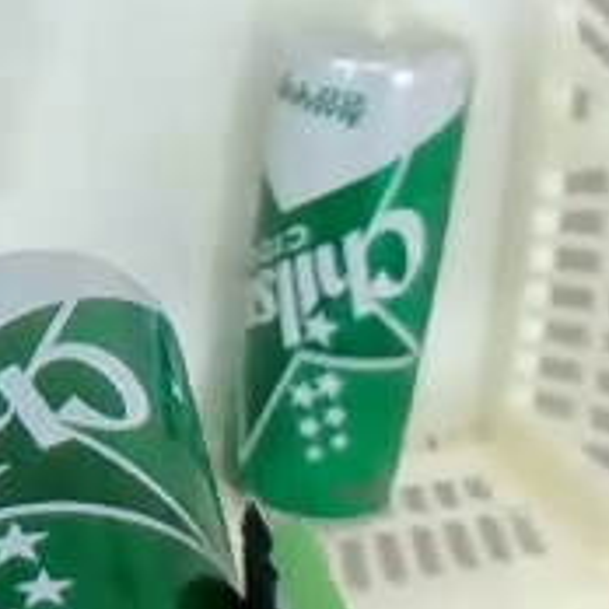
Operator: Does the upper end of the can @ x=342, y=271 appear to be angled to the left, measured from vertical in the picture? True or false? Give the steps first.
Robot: Ends: upper x=381, y=24; lower x=296, y=516
Result: false
